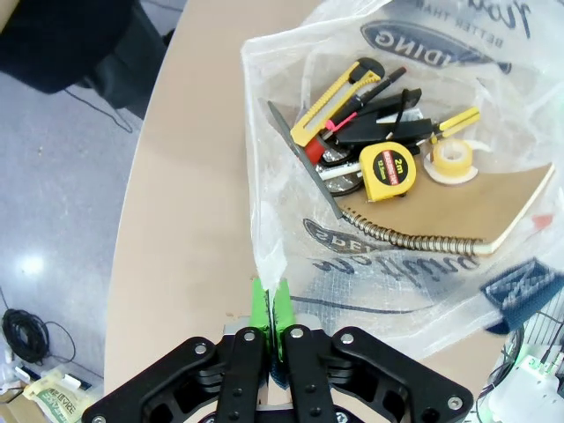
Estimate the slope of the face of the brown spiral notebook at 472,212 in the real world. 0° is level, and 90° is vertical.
84 deg

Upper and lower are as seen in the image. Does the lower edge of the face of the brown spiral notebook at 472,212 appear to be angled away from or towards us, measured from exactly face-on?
towards

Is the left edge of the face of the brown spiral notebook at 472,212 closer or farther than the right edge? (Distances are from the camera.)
farther

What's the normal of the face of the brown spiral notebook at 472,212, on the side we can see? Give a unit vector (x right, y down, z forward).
(-0.47, -0.87, -0.15)

